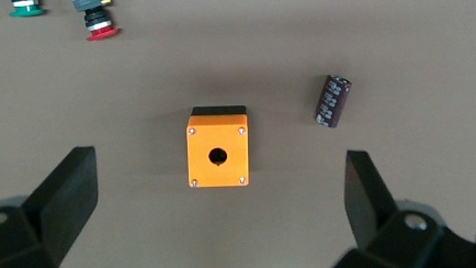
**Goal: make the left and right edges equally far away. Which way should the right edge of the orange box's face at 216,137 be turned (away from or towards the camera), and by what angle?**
turn it away from the camera by 4 degrees

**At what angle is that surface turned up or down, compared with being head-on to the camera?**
down by 24 degrees

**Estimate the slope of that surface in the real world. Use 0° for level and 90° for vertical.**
2 degrees

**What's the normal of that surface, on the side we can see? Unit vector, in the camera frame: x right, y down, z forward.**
x=-0.01, y=0.40, z=-0.92

